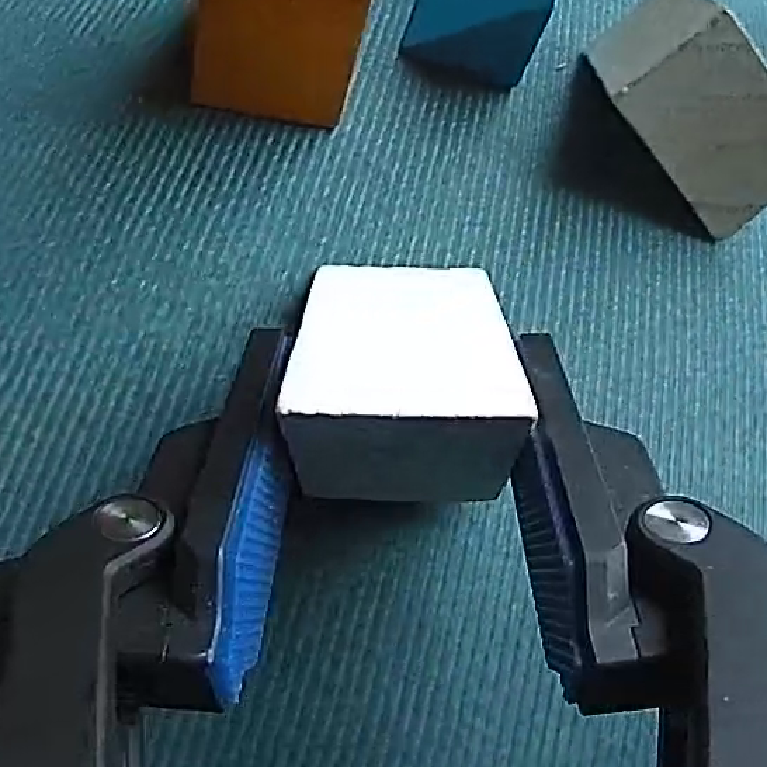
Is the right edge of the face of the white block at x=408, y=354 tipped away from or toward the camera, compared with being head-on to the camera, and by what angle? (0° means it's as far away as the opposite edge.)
away from the camera by 4 degrees

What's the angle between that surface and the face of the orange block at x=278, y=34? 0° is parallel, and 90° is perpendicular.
56 degrees

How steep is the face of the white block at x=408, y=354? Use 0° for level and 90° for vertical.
36 degrees

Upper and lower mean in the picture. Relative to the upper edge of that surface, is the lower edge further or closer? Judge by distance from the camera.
closer

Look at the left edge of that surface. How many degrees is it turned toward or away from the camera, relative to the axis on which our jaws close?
toward the camera by 1 degree

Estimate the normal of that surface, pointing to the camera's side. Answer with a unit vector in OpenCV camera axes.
x=0.02, y=-0.85, z=-0.52

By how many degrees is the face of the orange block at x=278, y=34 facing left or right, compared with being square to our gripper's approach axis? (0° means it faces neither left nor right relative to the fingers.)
left by 5 degrees

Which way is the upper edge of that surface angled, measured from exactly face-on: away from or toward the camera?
toward the camera

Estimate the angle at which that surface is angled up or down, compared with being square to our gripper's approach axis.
down by 33 degrees

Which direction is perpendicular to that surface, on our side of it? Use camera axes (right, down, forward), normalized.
x=-0.07, y=0.91, z=-0.41

